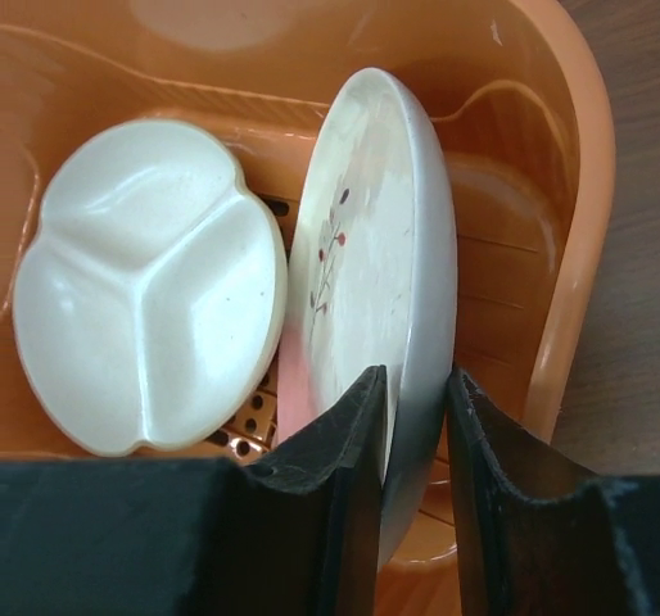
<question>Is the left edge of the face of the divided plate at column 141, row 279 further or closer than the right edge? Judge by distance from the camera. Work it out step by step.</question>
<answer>Normal (right, down, forward): x=-0.44, y=-0.04, z=-0.90
Result: Further.</answer>
